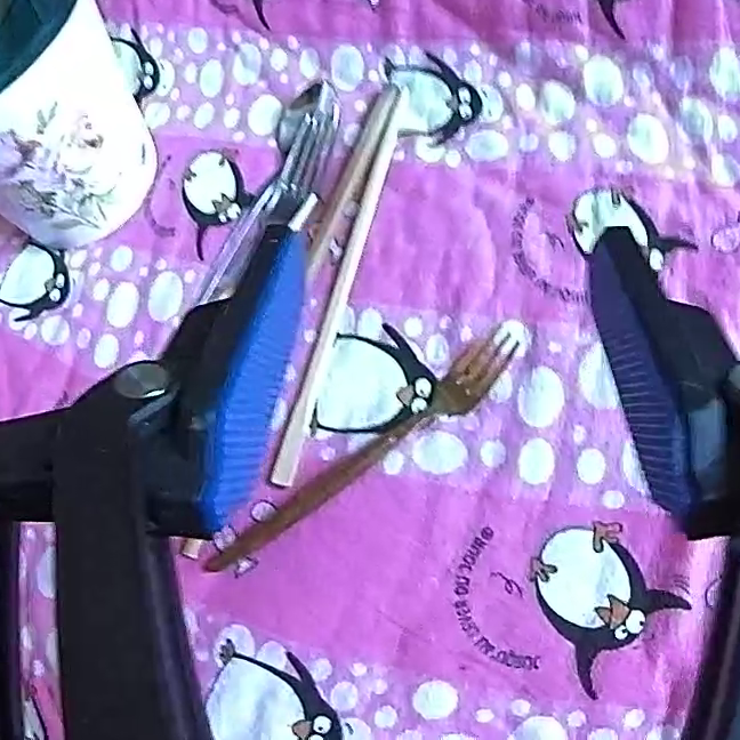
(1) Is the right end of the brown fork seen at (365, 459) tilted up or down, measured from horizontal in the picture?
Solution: up
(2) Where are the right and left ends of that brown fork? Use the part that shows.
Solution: (520, 337) and (204, 567)
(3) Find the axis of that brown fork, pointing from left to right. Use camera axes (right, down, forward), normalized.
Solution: [0.79, -0.61, 0.03]
